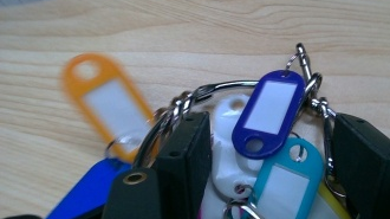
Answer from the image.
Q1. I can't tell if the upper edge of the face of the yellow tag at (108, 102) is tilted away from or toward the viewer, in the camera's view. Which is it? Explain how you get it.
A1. Normal (right, down, forward): x=-0.20, y=-0.48, z=-0.86
Result: away

